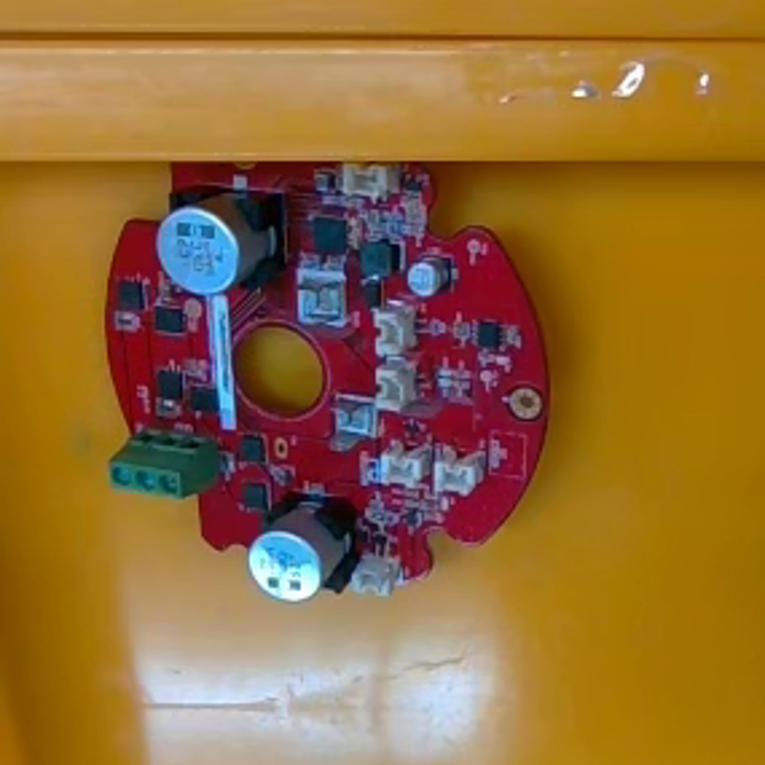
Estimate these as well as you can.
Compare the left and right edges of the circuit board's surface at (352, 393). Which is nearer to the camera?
The right edge.
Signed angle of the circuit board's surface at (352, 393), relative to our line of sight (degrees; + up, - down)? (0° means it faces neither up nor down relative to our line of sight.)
-21
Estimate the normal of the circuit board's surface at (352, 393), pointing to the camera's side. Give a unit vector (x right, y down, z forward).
x=-0.35, y=0.32, z=-0.88
